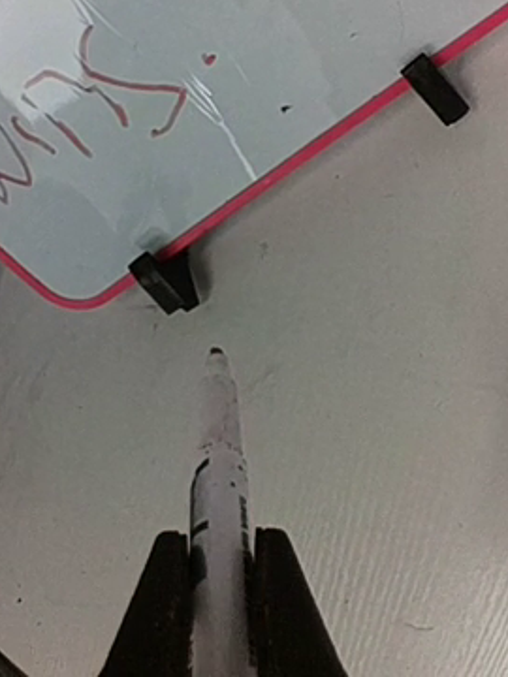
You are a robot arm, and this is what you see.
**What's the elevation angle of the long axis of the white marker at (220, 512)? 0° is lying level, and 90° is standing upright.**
42 degrees

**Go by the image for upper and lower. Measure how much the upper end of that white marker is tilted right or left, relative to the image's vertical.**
1 degree right

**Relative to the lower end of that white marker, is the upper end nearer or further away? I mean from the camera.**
further away

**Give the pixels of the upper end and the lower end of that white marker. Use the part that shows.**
(223, 348) and (217, 676)

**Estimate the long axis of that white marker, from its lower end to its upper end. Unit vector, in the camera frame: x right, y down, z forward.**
(-0.03, -0.44, 0.89)

